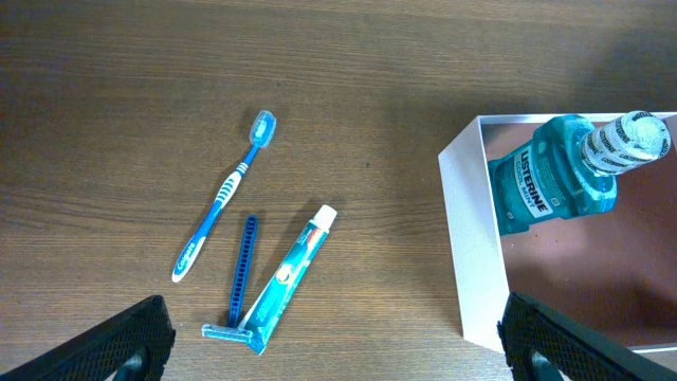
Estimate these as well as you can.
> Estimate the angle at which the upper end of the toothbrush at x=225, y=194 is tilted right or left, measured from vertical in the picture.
31 degrees right
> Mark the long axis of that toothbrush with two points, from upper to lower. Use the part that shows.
x=274, y=115 and x=172, y=281
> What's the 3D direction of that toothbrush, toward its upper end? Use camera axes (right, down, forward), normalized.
x=0.44, y=-0.86, z=0.27
